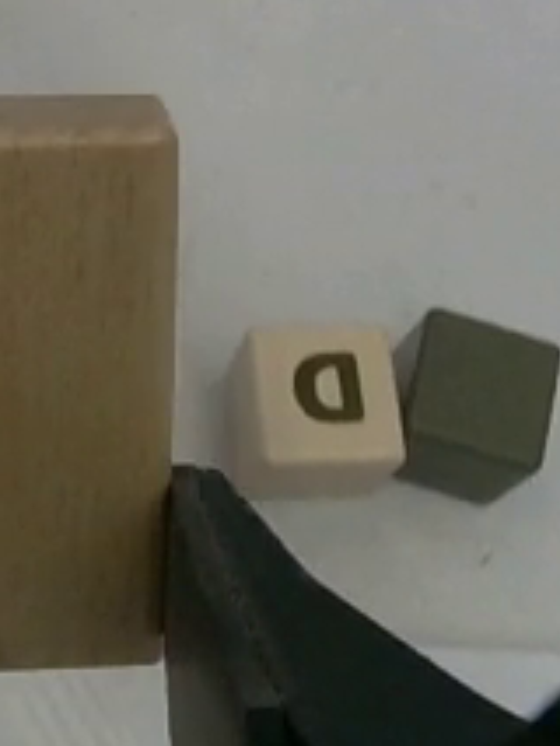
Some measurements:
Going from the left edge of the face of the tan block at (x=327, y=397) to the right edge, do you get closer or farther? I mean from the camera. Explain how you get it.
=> Normal (right, down, forward): (0.21, -0.33, -0.92)
Result: farther
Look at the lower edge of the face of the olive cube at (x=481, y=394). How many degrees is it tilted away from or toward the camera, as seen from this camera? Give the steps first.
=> Normal (right, down, forward): (0.21, -0.35, -0.91)
Result: 21° toward the camera
